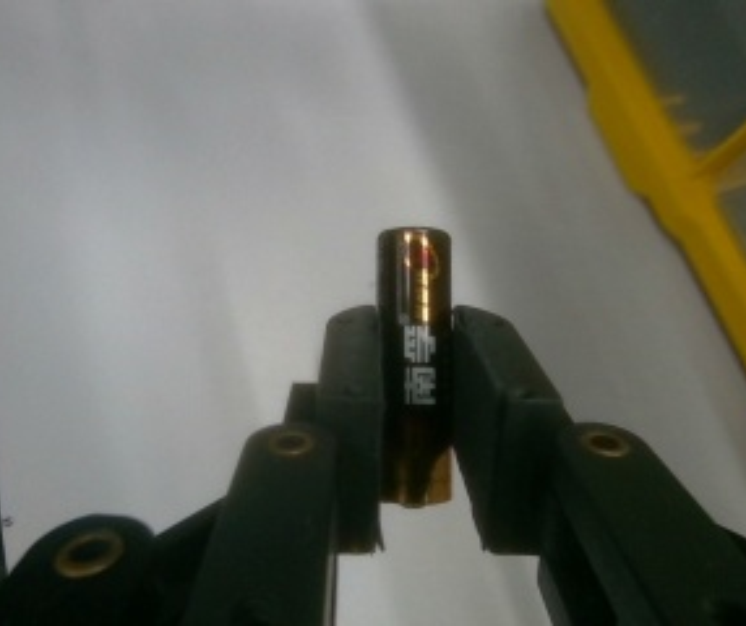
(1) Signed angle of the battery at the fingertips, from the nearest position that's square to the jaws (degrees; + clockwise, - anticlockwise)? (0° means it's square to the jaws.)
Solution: -1
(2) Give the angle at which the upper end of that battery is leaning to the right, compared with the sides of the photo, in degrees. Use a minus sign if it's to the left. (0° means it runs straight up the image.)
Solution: 0
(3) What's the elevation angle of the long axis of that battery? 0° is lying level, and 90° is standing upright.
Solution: 27 degrees
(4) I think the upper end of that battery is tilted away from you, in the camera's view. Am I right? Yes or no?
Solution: no
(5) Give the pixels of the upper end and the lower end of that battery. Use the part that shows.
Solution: (418, 228) and (417, 505)
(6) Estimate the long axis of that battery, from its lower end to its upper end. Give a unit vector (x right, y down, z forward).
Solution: [-0.01, -0.99, -0.11]
